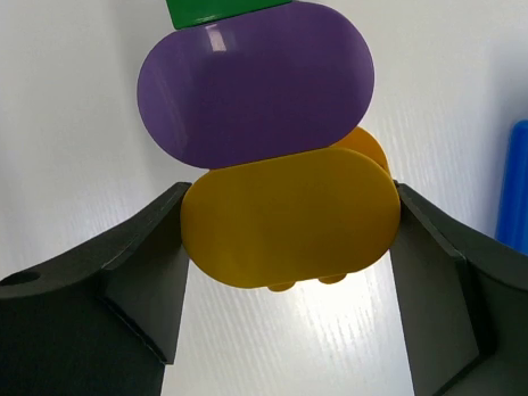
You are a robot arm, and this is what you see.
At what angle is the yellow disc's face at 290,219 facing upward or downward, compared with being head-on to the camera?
down by 26 degrees

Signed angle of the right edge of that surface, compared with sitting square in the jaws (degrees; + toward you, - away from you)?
4

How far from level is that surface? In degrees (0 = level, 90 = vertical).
13 degrees

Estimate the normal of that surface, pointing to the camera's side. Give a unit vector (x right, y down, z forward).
x=-0.13, y=0.39, z=-0.91

